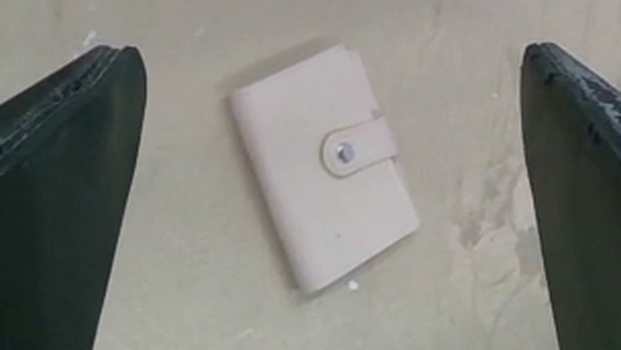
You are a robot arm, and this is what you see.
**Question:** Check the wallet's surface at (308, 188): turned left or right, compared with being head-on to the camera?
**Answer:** Right

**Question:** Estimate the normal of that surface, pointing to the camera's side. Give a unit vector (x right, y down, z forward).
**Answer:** x=0.42, y=-0.05, z=-0.91

